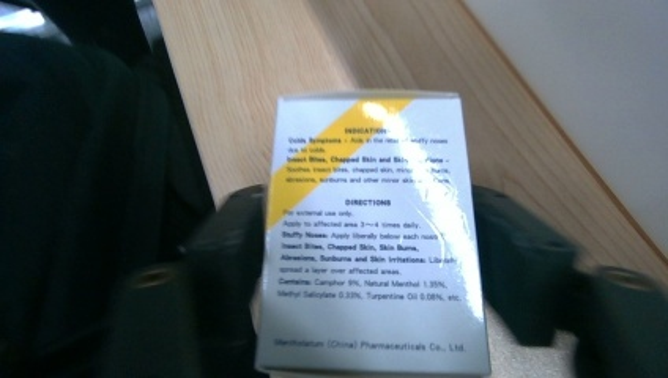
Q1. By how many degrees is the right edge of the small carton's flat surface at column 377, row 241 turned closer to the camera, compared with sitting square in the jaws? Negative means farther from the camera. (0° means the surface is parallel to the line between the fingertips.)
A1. 3

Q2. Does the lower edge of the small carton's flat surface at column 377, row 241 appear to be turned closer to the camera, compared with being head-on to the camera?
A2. Yes

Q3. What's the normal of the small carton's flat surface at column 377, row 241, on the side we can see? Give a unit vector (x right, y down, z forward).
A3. x=-0.05, y=-0.29, z=-0.95

